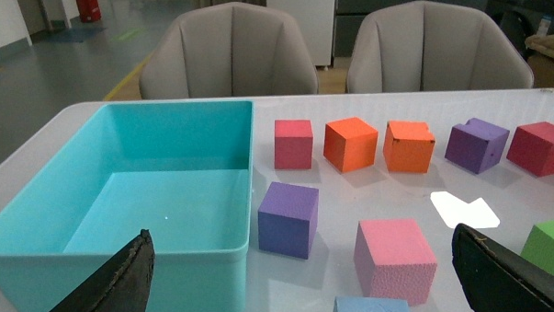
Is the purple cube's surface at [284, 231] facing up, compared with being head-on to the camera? Nope
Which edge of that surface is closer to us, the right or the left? Right
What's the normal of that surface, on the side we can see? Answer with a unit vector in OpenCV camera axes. [-0.24, 0.55, -0.80]
